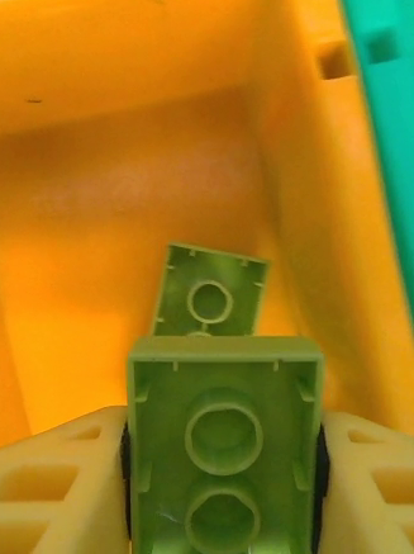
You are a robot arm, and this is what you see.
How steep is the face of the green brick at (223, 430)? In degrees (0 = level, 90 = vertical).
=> 2°.
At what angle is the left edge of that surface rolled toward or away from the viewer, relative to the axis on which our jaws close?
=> 4° toward the viewer.
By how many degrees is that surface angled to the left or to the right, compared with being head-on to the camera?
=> 5° to the right.
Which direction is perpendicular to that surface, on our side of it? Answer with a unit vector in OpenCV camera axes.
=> [0.04, 0.06, -1.00]
